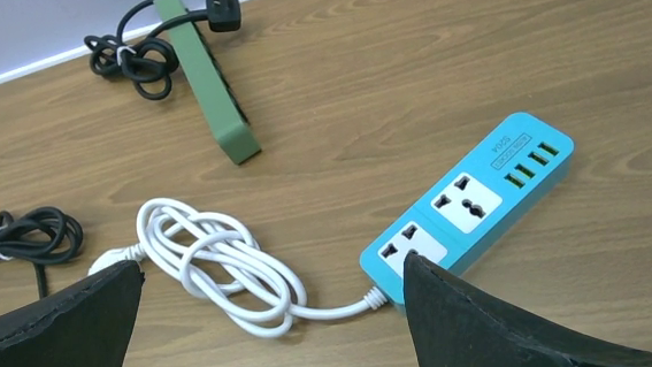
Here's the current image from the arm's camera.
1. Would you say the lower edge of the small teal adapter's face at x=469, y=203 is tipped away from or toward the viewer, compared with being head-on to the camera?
toward the viewer
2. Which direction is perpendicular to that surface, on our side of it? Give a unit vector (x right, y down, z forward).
x=-0.28, y=-0.47, z=-0.83
